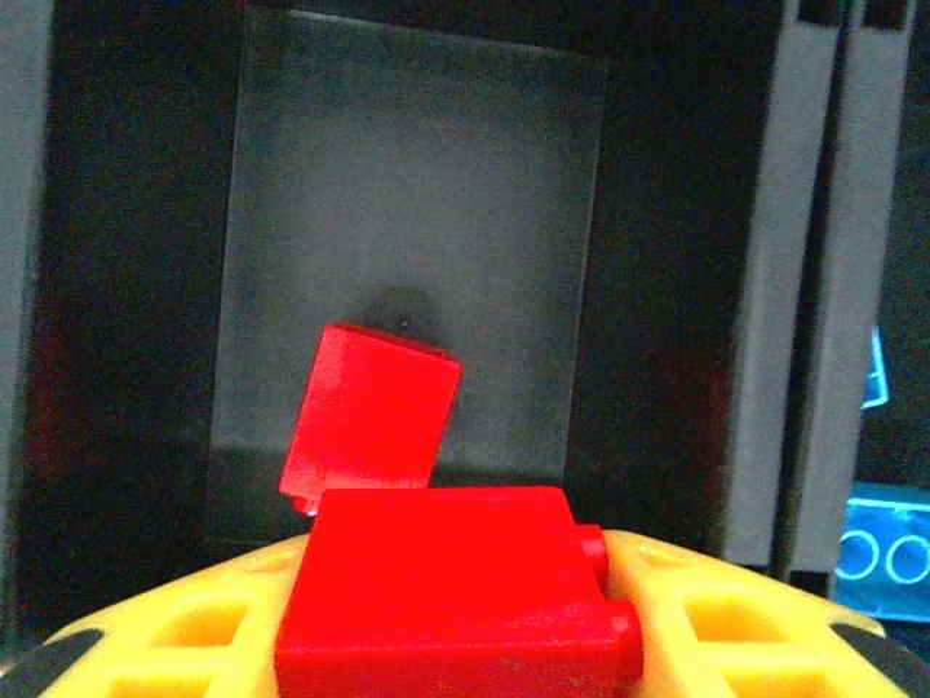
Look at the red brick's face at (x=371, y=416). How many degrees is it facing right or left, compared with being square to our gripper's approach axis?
right by 6 degrees
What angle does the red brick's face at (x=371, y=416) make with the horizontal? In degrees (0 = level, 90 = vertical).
0 degrees
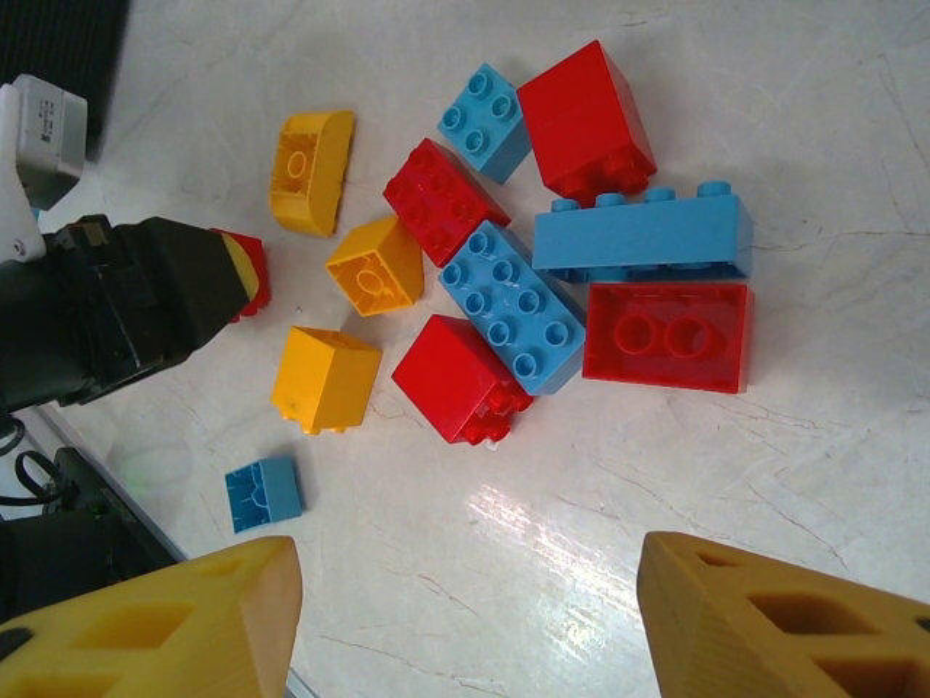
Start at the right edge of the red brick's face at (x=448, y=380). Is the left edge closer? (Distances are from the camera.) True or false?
false
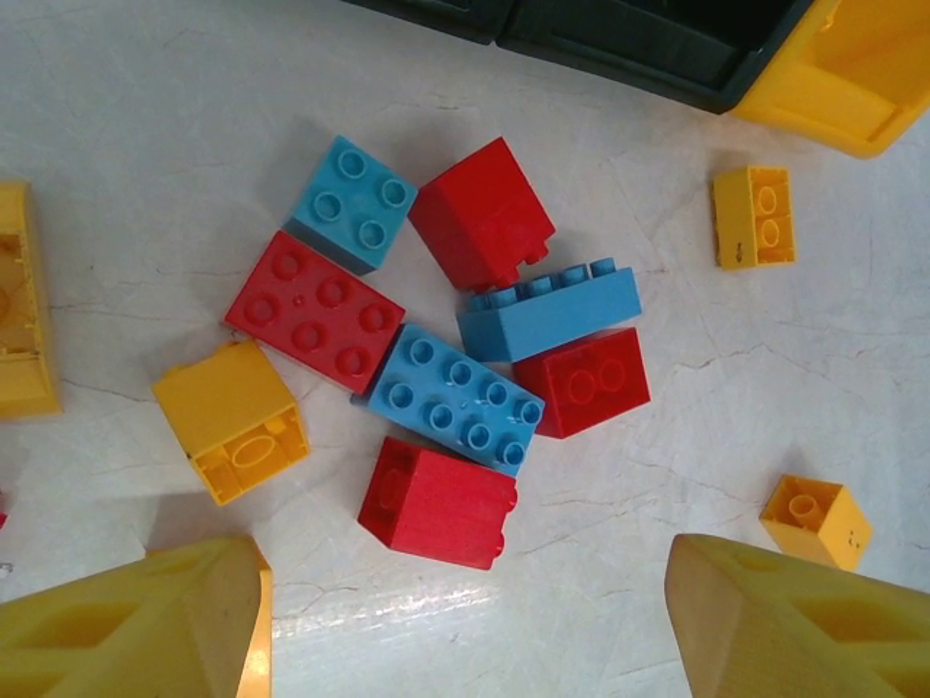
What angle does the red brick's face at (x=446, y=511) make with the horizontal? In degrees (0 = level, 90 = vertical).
0 degrees
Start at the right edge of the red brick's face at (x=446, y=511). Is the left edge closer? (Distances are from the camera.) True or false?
true
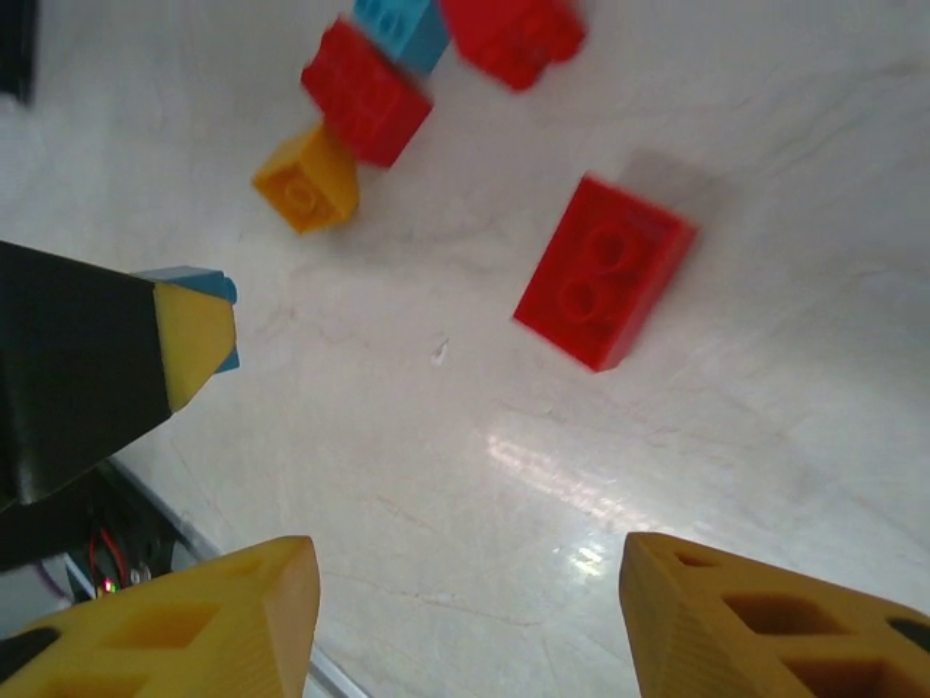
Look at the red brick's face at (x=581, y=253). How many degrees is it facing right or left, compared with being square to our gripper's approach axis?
left by 35 degrees
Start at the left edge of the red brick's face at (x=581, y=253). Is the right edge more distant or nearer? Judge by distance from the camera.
nearer
